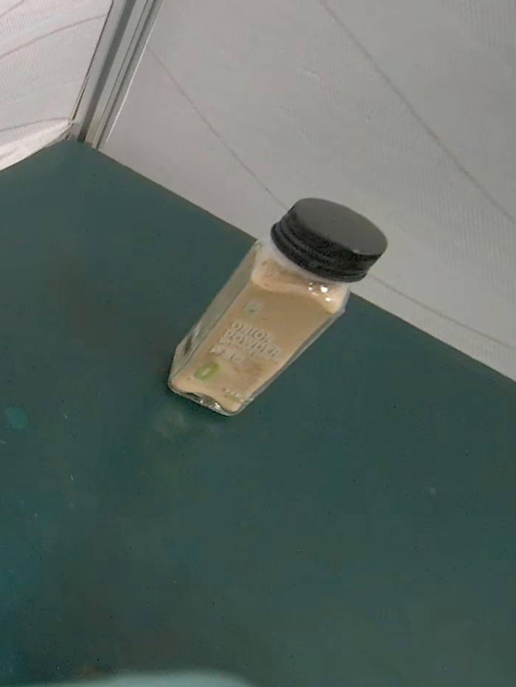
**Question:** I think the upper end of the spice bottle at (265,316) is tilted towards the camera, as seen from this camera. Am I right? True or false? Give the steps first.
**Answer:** Ends: upper (350,209); lower (194,405)
Axis, lower to upper (right, down, forward): [0.51, -0.72, -0.48]
Result: True

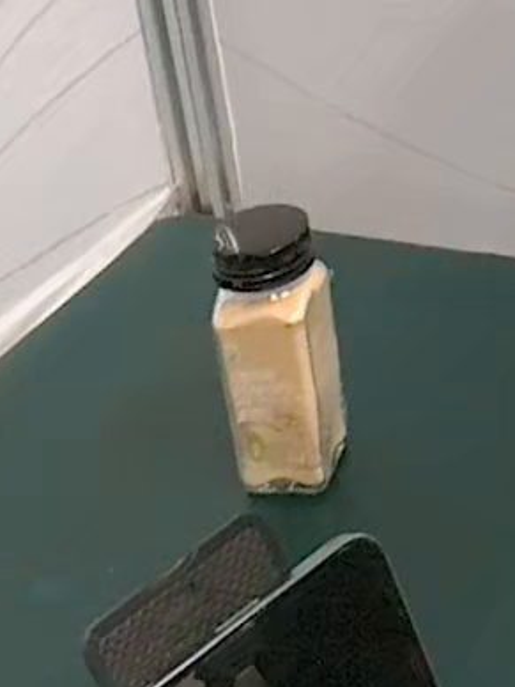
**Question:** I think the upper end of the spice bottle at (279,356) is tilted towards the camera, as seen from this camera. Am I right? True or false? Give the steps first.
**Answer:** Ends: upper (260,203); lower (296,498)
Axis, lower to upper (right, down, forward): [-0.15, -0.88, -0.45]
Result: True

